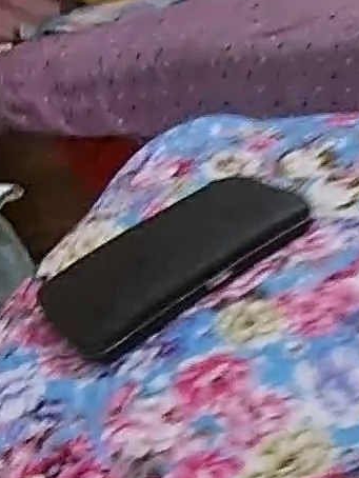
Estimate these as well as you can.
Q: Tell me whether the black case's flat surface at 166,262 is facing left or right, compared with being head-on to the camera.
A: left
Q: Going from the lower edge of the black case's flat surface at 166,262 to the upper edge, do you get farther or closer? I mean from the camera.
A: farther
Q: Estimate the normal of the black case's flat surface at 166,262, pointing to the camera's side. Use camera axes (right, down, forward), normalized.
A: [-0.22, -0.84, -0.50]
